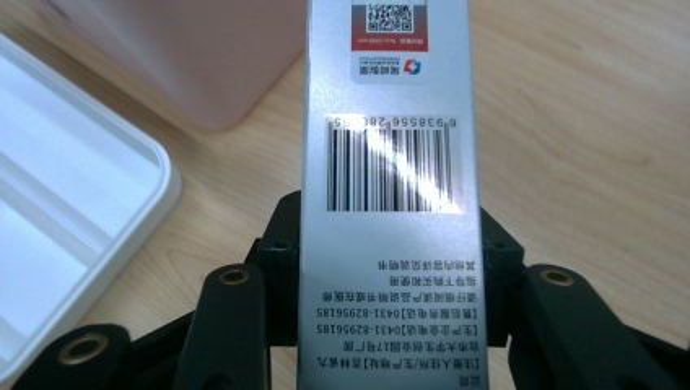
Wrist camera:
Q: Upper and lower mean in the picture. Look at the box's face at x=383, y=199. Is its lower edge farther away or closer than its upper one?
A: Closer.
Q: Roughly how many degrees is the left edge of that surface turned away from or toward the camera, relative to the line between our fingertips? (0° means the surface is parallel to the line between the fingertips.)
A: 2° away from the camera.
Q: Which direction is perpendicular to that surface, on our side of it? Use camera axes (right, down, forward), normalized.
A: [-0.02, -0.18, -0.98]
